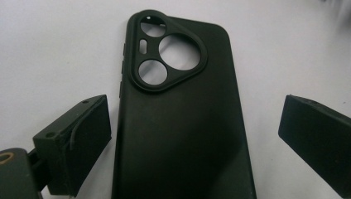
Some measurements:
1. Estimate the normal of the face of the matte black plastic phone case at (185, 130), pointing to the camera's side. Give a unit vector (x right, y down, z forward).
(0.22, -0.36, -0.91)
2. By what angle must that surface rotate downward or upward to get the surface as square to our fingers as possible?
Turn it 39 degrees downward.
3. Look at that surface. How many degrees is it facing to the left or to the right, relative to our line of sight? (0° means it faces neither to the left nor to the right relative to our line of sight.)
16 degrees to the right.
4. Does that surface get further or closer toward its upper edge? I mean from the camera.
Further.
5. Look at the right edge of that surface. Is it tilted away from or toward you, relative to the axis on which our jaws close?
Away from me.
